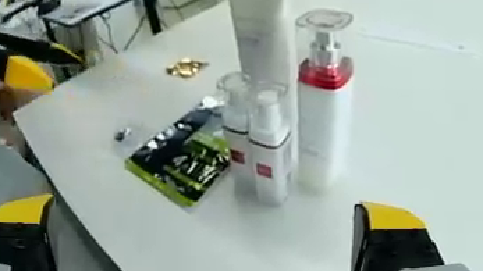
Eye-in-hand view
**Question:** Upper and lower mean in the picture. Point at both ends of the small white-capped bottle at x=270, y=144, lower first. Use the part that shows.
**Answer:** x=273, y=205 and x=265, y=82

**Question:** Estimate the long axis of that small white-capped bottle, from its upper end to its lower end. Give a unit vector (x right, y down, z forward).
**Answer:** x=0.11, y=0.82, z=0.56

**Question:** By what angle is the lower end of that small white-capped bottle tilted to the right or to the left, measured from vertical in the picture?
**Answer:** To the right by 4 deg

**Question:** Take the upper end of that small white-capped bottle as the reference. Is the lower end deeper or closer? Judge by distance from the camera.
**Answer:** Deeper

